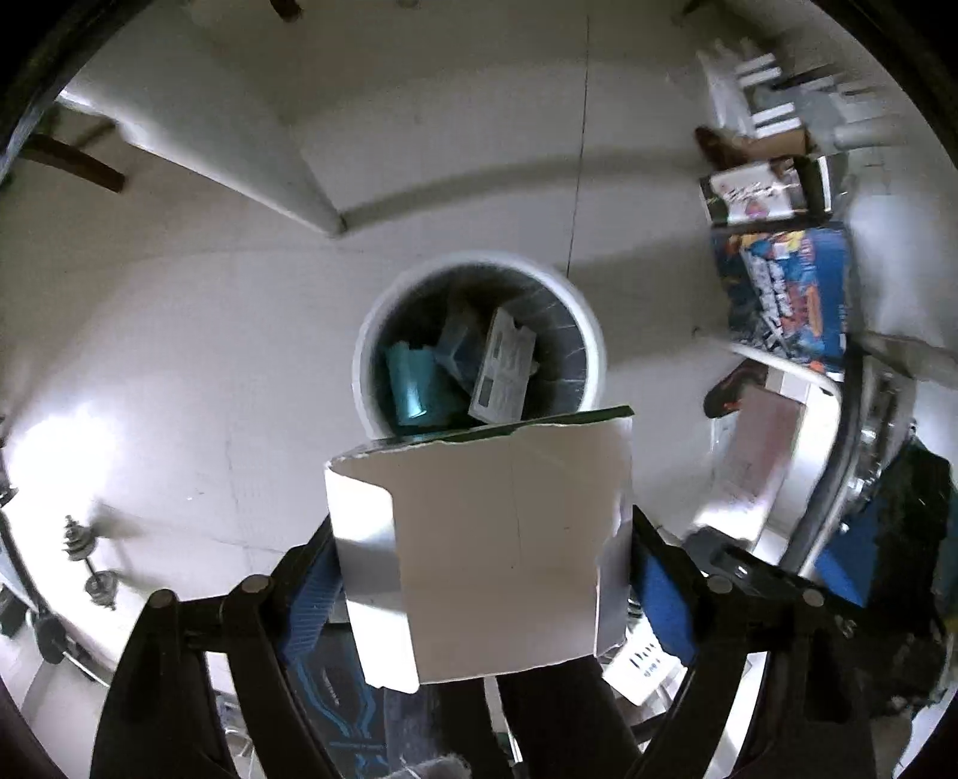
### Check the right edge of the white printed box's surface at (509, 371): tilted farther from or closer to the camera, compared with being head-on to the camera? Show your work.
Normal (right, down, forward): [0.60, -0.15, -0.79]
Result: Farther from the camera.

